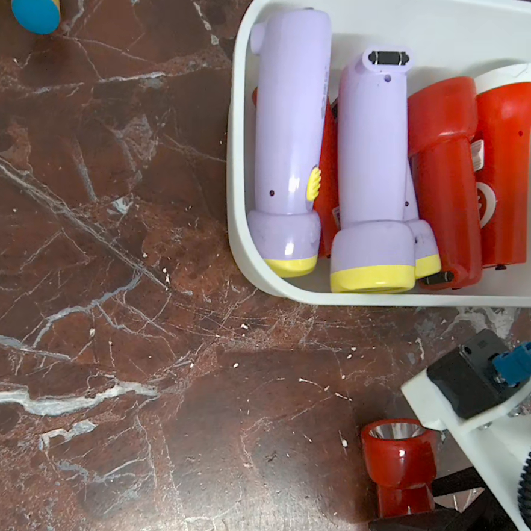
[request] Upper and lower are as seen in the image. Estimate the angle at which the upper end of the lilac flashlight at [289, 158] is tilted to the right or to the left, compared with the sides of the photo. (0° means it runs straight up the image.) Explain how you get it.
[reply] Ends: upper [299, 9]; lower [282, 277]
Result: 4 deg right
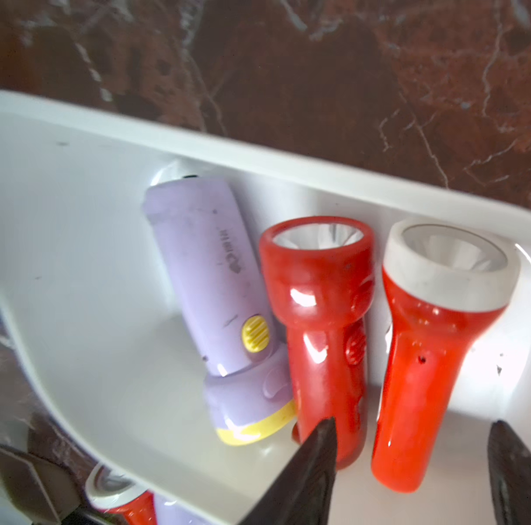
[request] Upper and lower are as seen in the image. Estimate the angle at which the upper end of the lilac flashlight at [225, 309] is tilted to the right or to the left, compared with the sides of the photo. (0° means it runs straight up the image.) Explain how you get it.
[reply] Ends: upper [187, 177]; lower [263, 438]
Result: 16 deg left
